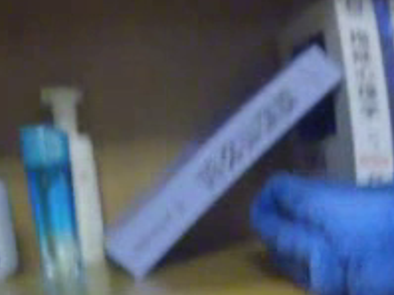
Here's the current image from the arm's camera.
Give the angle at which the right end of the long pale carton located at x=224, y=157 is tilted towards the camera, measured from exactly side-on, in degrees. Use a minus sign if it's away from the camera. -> -12
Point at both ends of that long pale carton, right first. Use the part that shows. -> x=334, y=52 and x=119, y=267
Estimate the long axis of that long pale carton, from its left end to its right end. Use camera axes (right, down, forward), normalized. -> [0.63, -0.75, 0.17]
